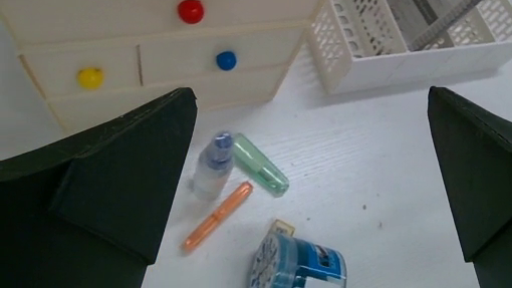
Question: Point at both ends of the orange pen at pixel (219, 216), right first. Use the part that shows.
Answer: (251, 184) and (183, 249)

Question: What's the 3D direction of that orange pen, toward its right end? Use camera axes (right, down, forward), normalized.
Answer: x=0.72, y=-0.64, z=0.26

